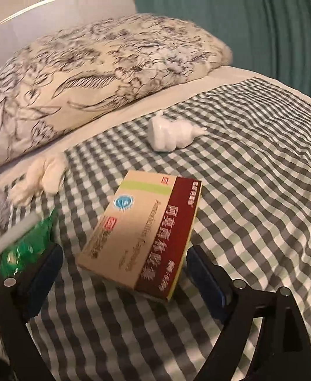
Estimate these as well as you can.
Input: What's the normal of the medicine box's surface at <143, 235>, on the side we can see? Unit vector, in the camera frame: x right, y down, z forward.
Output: (-0.11, -0.65, -0.75)
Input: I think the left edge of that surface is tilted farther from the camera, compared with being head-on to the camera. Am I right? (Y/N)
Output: Y
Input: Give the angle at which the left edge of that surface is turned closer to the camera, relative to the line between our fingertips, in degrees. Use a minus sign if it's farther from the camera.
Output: -14
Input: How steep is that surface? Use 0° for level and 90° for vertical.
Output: 1°.
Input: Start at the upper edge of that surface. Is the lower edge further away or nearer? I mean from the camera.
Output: Nearer.
